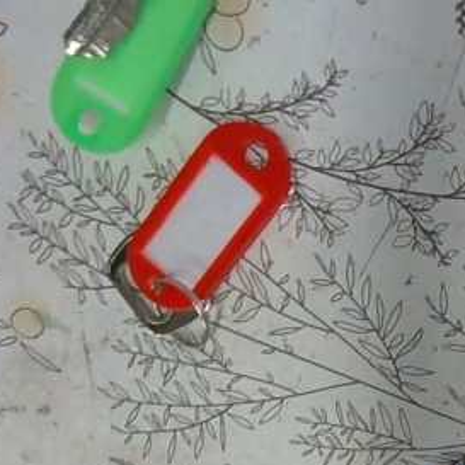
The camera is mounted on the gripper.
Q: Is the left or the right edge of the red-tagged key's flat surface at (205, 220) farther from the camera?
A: Left.
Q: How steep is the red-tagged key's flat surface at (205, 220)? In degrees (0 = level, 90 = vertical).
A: 4 degrees.
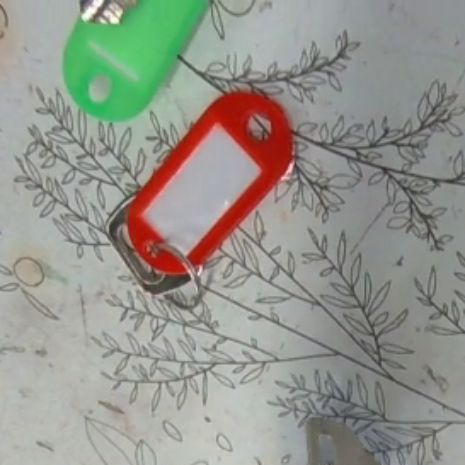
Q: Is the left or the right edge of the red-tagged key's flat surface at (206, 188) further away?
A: Left.
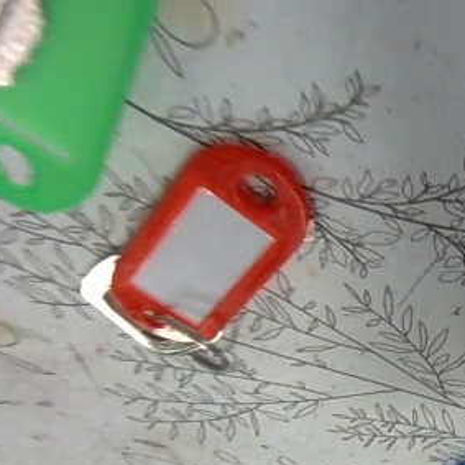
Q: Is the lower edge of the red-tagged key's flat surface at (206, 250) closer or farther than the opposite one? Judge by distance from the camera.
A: Farther.
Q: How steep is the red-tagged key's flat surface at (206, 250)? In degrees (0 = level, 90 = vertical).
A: 3 degrees.
